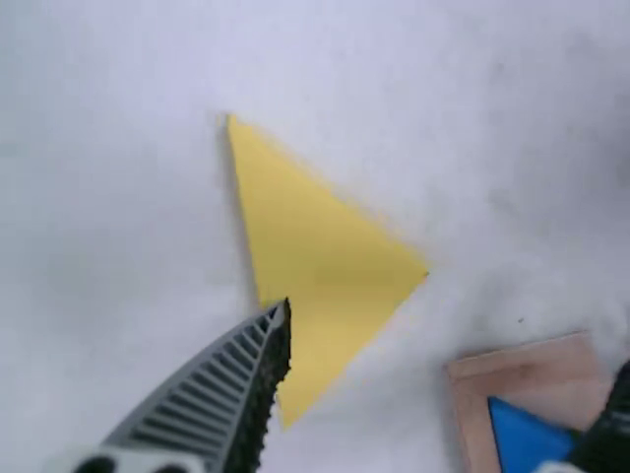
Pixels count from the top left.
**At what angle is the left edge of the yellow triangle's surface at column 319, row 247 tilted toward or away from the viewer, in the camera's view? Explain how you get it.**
Normal (right, down, forward): x=0.01, y=0.33, z=-0.94
Result: 1 degree toward

